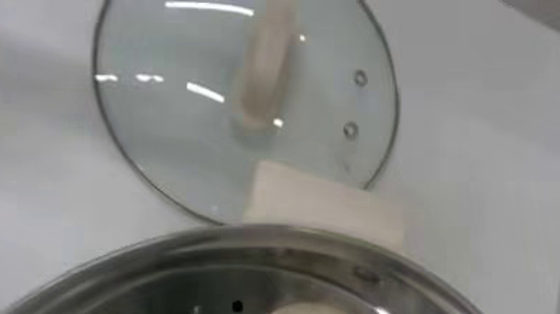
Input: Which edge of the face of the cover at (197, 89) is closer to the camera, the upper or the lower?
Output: lower
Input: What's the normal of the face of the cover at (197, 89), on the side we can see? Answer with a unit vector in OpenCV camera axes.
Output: x=0.24, y=-0.38, z=-0.89
